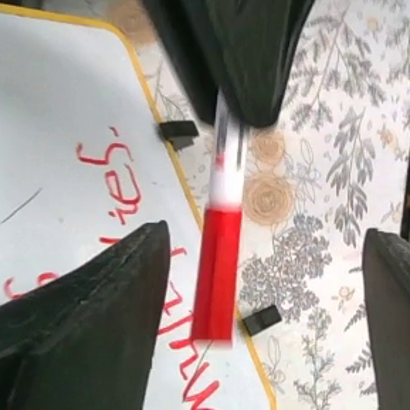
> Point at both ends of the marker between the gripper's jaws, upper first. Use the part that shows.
(235,98) and (212,341)
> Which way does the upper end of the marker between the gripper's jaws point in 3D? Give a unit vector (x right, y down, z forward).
x=0.09, y=-1.00, z=0.01
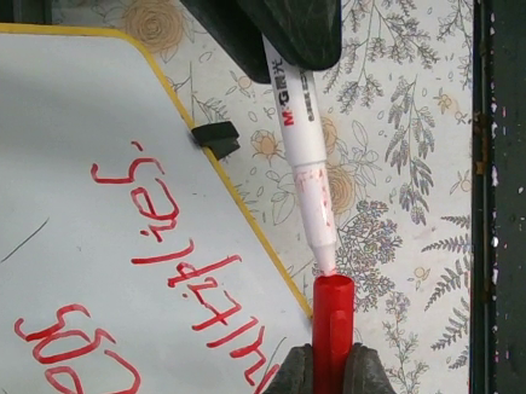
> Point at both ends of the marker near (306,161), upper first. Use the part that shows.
(280,34) and (329,274)
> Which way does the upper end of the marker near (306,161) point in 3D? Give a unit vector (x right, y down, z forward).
x=-0.22, y=-0.97, z=-0.11
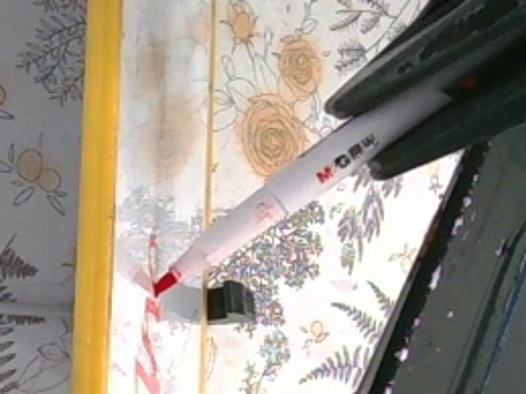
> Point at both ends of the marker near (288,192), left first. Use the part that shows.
(152,291) and (436,82)
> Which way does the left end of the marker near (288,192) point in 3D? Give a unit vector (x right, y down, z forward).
x=-0.80, y=0.59, z=0.07
